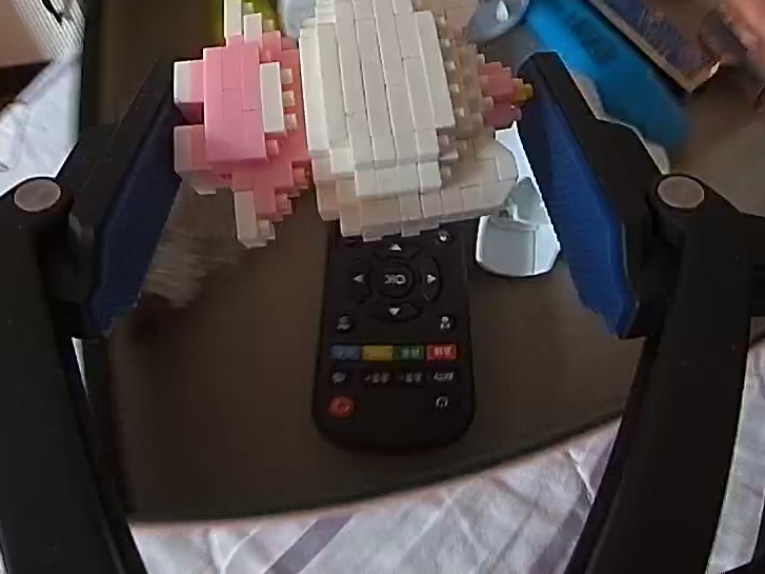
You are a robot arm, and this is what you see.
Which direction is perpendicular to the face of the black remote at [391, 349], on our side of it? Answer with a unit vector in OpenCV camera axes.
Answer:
(-0.01, -0.27, -0.96)
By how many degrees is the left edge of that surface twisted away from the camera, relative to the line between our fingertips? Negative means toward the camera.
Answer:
4
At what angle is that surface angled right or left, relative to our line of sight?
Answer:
0 deg.
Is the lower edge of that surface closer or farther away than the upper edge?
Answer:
Closer.
